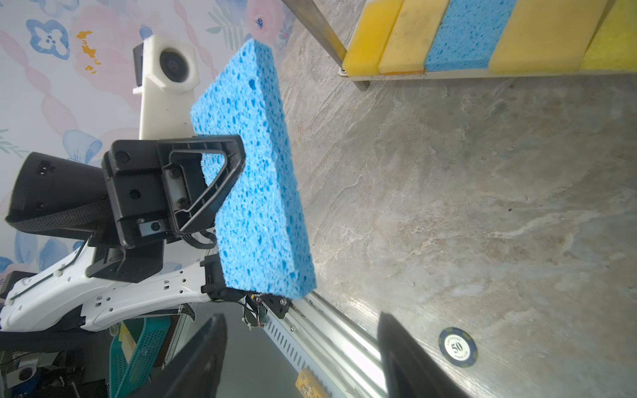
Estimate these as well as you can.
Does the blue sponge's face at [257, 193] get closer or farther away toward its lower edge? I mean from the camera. farther away
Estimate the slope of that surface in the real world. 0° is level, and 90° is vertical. 21 degrees
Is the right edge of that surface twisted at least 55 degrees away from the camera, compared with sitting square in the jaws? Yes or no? no
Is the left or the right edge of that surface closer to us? right
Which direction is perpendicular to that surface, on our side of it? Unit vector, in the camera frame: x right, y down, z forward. [-0.63, 0.13, -0.77]
